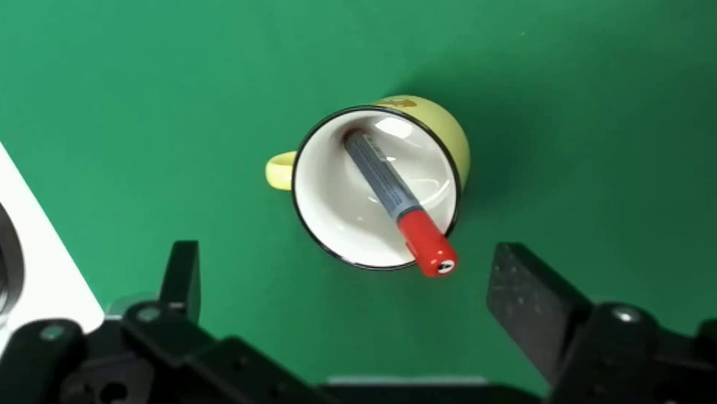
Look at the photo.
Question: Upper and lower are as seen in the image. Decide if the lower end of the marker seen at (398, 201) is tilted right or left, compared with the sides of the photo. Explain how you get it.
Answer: Ends: lower (447, 274); upper (351, 132)
Result: right

